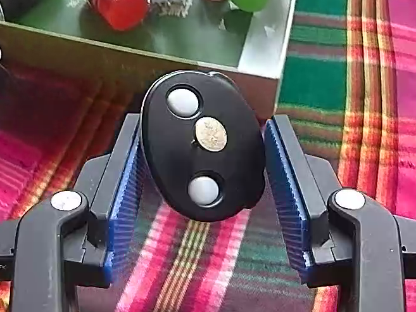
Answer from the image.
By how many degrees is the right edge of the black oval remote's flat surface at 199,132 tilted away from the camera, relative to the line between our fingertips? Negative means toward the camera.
14
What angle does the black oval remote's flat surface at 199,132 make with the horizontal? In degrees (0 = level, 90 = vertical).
20 degrees
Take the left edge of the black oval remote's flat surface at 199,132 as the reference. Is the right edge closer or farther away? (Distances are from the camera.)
Farther away
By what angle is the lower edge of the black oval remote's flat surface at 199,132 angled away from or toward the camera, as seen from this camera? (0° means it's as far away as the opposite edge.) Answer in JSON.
{"direction": "toward", "degrees": 20}
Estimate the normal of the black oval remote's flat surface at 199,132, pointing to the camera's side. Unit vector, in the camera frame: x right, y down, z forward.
(0.25, -0.28, -0.93)
